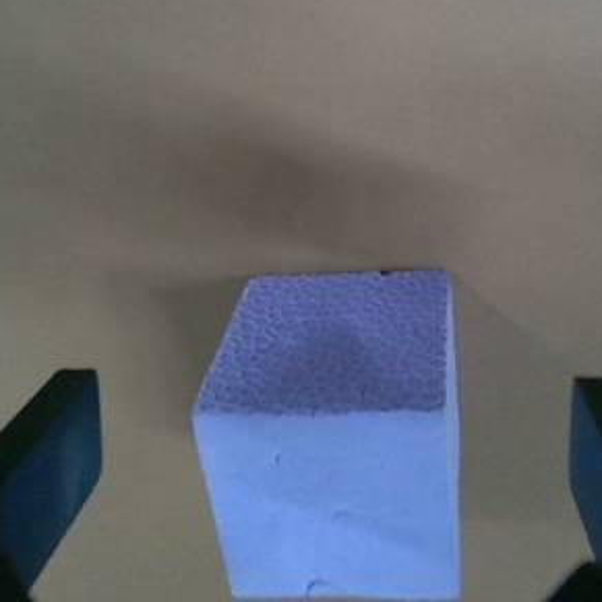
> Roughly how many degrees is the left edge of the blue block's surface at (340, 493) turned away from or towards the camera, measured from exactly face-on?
Away from the camera by 9°
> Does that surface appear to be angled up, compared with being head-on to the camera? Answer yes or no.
No
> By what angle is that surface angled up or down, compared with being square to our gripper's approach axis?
Down by 14°
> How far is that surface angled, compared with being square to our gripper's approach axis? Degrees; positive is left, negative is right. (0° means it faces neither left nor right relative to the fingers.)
4
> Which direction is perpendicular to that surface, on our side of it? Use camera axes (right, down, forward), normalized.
x=-0.16, y=0.53, z=-0.83
